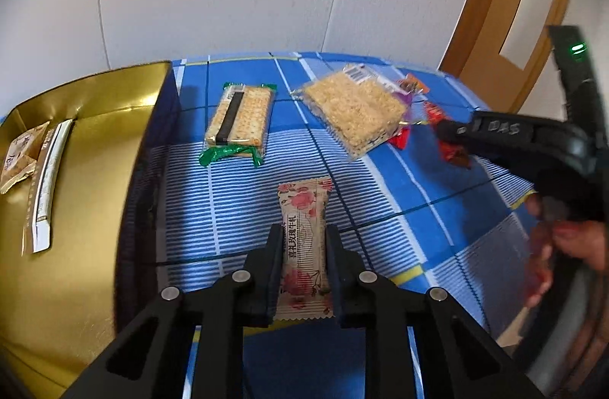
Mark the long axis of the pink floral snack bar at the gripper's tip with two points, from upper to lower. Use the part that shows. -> (303, 176) and (304, 320)
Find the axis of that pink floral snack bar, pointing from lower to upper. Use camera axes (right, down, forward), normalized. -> (-0.01, -0.92, 0.39)
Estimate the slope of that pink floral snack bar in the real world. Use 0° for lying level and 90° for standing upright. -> 10 degrees
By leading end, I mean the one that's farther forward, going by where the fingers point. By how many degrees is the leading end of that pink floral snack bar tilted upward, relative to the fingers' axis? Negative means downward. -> 44
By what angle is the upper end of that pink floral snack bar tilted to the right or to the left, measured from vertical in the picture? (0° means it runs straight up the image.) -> 0 degrees
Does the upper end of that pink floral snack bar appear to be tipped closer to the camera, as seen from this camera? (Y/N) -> N
